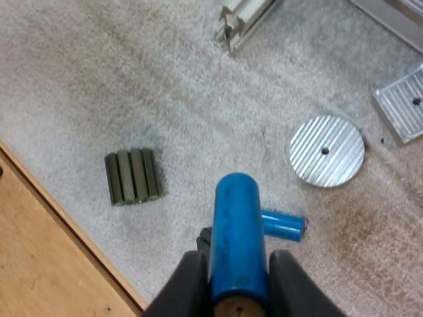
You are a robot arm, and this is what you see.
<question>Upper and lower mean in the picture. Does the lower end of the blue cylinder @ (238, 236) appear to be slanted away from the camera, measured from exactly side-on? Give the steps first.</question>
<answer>Ends: lower (238, 304); upper (238, 173)
Axis, upper to lower (right, down, forward): x=-0.06, y=0.41, z=-0.91
Result: No</answer>
